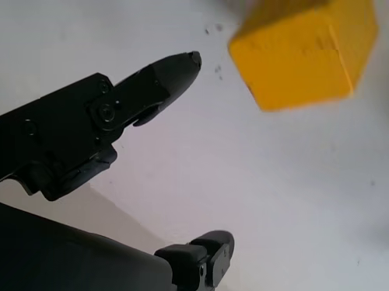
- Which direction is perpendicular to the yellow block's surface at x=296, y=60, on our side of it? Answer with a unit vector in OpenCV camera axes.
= (-0.49, 0.67, -0.56)
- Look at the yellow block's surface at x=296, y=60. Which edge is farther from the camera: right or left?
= left
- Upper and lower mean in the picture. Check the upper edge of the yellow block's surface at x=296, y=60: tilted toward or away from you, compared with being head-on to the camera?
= toward
